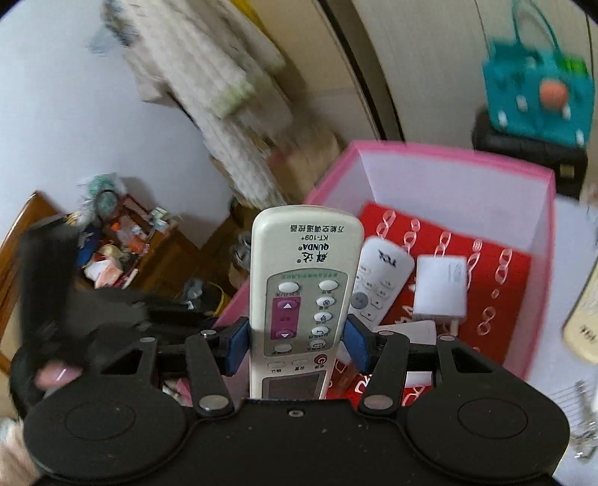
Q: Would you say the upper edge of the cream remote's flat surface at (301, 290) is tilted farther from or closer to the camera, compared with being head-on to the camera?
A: Closer to the camera.
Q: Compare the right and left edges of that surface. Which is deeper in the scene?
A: The right edge.
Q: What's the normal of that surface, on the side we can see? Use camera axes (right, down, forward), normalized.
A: (0.20, 0.35, -0.91)
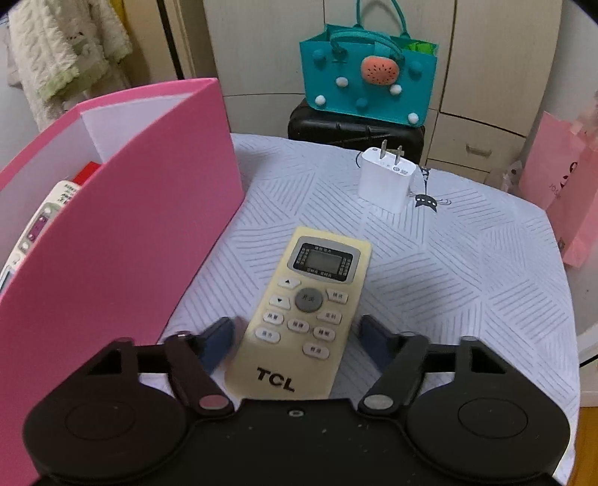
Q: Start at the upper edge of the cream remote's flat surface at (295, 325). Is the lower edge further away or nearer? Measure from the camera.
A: Nearer.
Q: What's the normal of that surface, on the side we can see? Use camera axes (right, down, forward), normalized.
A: (-0.06, -0.60, -0.80)
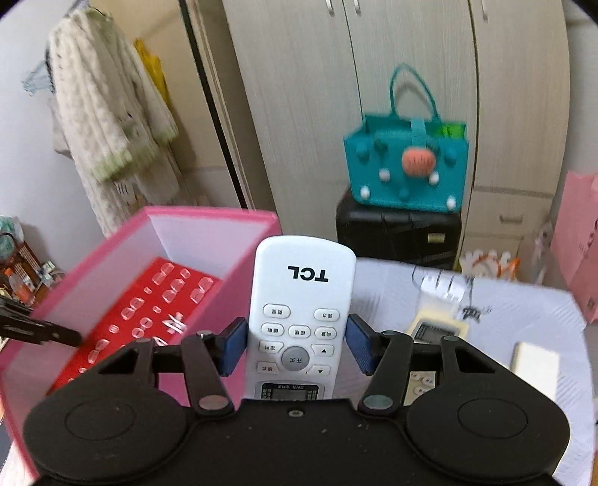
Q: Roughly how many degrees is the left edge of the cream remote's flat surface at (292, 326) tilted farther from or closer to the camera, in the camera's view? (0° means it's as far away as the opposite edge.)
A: 3° closer to the camera.
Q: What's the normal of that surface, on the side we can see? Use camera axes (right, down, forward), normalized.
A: (0.07, -0.03, -1.00)
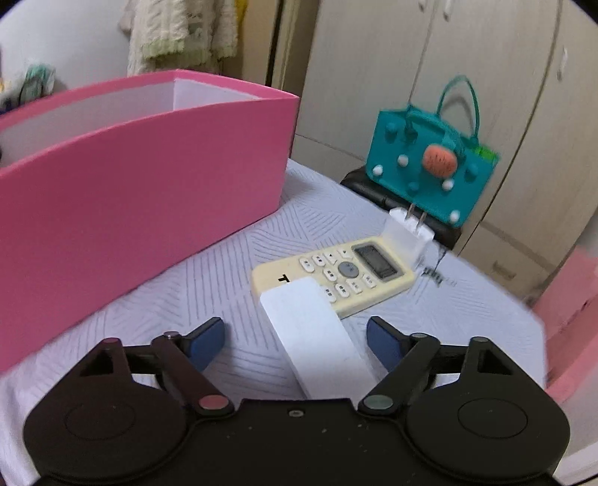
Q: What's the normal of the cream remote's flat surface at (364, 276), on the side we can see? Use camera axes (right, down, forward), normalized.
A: (0.20, -0.74, -0.64)
